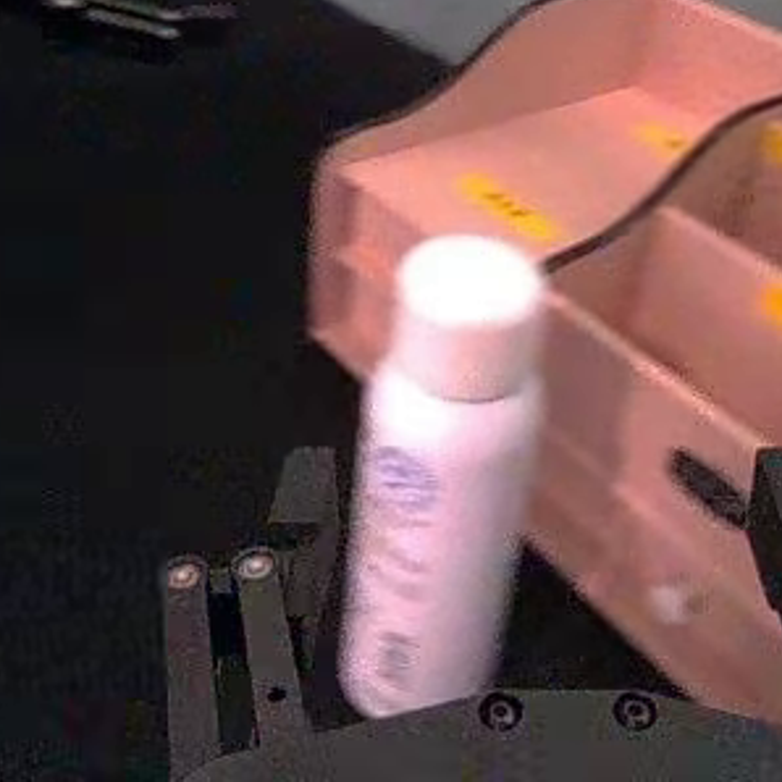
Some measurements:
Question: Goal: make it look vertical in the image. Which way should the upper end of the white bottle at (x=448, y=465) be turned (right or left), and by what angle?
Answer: turn it left by 8 deg

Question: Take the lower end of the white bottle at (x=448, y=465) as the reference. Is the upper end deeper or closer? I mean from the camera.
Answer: closer

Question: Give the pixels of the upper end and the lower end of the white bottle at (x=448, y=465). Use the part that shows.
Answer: (x=480, y=238) and (x=412, y=721)

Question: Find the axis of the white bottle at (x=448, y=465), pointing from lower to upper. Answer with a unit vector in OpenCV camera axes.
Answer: x=0.08, y=-0.78, z=-0.62

